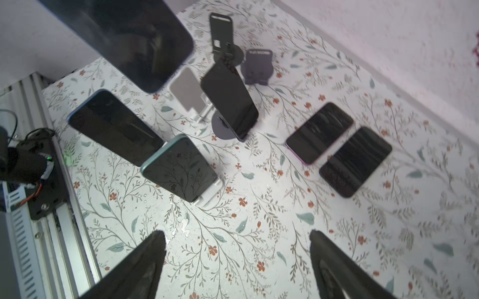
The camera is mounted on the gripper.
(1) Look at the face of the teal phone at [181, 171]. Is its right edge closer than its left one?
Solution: No
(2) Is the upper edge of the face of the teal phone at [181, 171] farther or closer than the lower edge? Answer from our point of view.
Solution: Closer
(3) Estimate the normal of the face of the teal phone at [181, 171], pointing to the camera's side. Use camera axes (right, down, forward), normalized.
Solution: [0.66, 0.58, -0.49]
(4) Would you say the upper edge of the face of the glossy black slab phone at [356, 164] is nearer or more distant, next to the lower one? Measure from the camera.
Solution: More distant
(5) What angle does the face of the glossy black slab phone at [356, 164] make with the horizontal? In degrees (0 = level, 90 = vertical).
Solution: 2 degrees
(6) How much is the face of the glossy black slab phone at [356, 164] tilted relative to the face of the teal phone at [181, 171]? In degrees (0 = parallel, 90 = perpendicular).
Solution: 79 degrees
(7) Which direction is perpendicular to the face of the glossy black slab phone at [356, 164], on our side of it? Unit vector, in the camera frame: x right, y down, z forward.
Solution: [-0.09, -0.35, -0.93]
